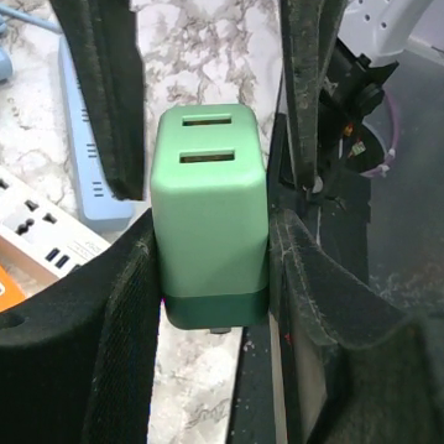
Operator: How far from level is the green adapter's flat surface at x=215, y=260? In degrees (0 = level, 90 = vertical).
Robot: 63 degrees.
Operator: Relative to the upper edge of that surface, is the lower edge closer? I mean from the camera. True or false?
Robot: False.
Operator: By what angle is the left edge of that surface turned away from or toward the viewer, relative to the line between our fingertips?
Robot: Toward the viewer by 2 degrees.
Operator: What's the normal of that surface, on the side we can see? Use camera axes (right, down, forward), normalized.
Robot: [0.01, 0.51, -0.86]
